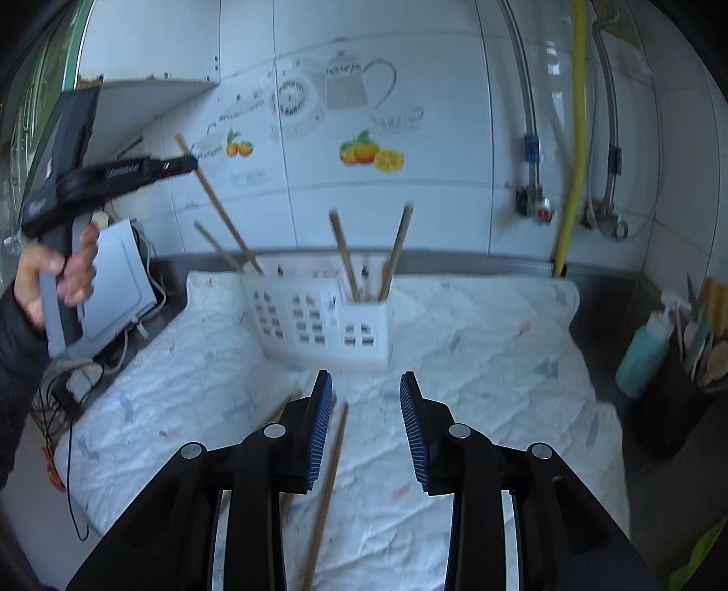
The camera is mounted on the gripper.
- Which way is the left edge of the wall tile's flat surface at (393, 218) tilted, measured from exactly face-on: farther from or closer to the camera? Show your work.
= Normal (right, down, forward): [-0.26, 0.48, -0.84]
Result: Farther
